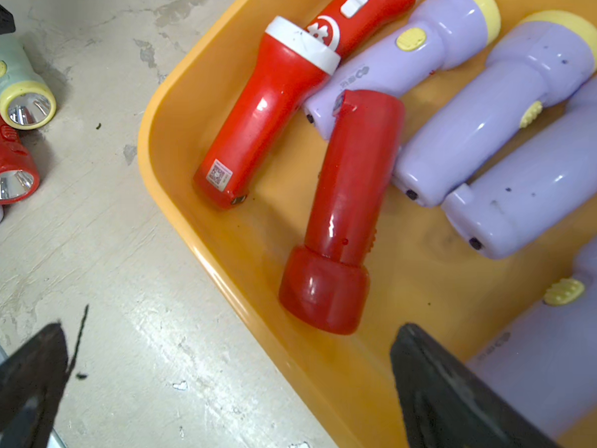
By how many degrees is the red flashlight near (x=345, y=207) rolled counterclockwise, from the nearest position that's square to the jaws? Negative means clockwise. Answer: -18
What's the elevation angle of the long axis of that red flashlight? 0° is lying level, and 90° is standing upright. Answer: 11°
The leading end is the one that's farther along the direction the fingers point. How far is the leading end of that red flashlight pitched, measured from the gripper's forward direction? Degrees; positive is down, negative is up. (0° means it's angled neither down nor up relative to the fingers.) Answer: -61
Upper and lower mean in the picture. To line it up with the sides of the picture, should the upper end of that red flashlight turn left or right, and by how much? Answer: turn it 15° left
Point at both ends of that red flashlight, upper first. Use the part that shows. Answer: (x=376, y=91) and (x=314, y=326)
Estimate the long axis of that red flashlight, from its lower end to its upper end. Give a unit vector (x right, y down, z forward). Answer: (0.29, -0.95, -0.08)
